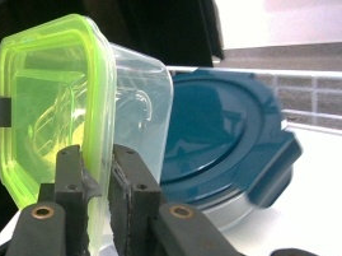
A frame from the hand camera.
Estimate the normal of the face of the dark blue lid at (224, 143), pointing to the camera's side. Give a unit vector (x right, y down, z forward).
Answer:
(-0.36, -0.71, -0.60)
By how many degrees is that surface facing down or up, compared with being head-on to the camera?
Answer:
Up by 45 degrees
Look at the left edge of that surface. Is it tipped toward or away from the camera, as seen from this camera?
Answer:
Away from the camera
